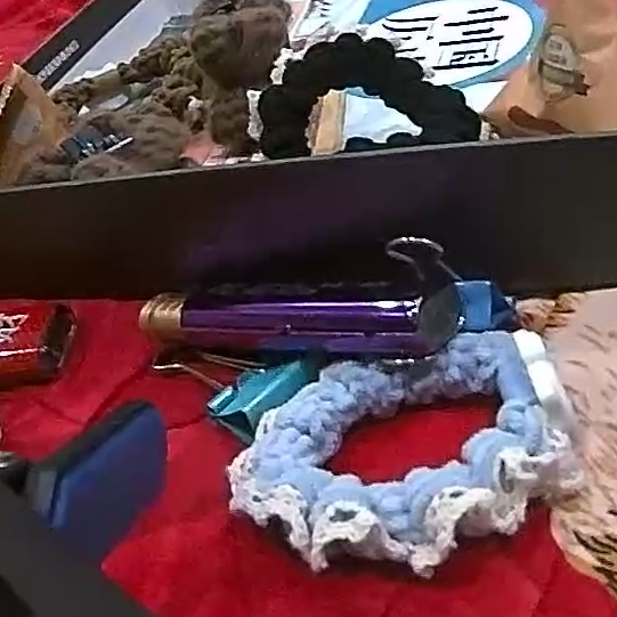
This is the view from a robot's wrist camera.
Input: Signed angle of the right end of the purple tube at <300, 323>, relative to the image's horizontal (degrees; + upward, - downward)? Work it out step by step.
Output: Ends: right <461, 328>; left <139, 316>
Result: -2
